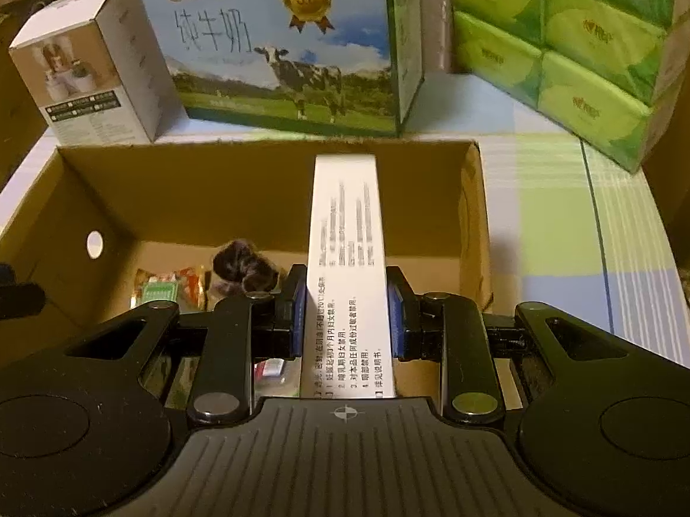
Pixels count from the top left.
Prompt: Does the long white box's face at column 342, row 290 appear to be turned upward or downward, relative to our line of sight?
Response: Upward

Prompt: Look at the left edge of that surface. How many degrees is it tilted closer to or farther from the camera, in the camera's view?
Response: 2 degrees farther from the camera

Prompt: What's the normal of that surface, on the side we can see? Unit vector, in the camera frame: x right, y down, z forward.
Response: (-0.02, -0.64, -0.77)

